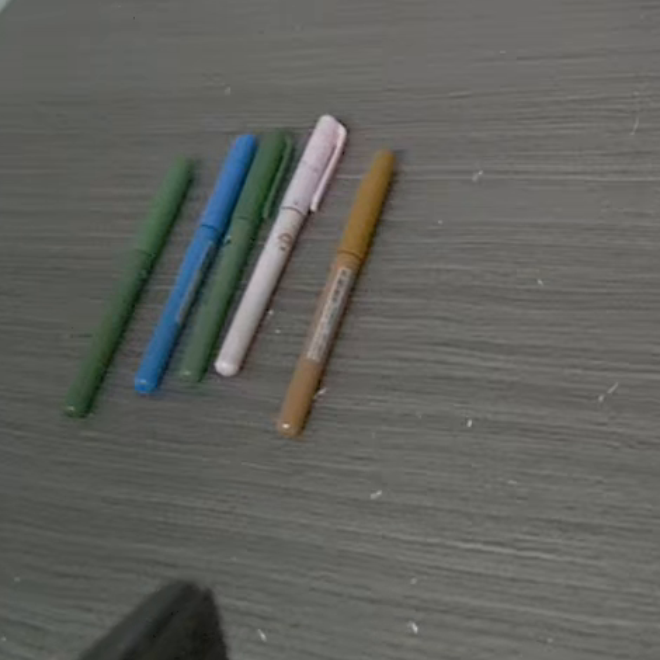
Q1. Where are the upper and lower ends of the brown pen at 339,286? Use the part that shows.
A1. 388,150 and 286,434

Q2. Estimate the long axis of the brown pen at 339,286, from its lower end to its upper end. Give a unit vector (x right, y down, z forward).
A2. x=0.28, y=-0.87, z=0.40

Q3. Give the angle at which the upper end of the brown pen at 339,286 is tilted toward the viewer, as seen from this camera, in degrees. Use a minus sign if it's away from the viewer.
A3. -26

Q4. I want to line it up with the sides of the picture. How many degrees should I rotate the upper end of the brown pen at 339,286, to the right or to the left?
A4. Turn it to the left by 20°.

